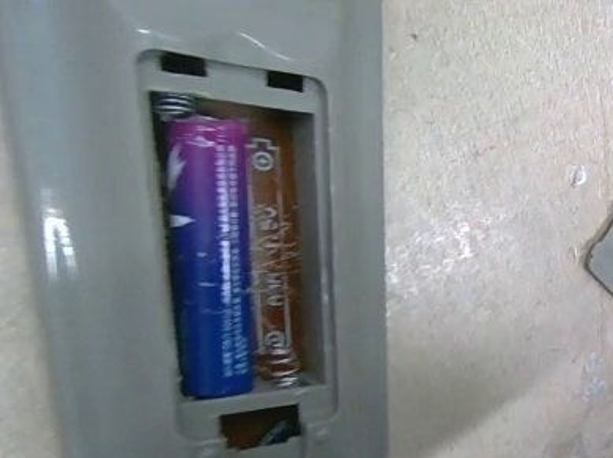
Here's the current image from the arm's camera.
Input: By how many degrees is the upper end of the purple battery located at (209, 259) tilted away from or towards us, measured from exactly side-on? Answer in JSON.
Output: {"direction": "towards", "degrees": 7}
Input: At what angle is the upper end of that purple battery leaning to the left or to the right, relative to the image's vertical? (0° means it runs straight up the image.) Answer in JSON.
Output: {"direction": "left", "degrees": 2}
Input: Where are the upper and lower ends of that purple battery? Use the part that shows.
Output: (205, 114) and (213, 397)
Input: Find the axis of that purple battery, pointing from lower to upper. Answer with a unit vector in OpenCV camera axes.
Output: x=0.05, y=-1.00, z=-0.08
